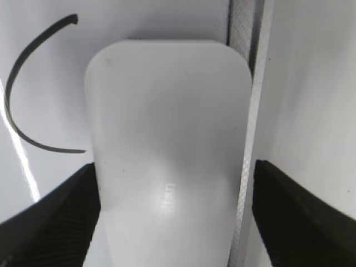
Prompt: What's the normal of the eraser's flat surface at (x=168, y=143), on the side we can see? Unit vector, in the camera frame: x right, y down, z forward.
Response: [0.06, 0.43, -0.90]

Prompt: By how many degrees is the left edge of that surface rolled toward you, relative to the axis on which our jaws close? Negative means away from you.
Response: 2

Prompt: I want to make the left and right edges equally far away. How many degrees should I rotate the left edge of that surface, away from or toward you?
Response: turn it away from me by 2°

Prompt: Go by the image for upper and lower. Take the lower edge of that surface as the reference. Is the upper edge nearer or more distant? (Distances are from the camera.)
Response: nearer

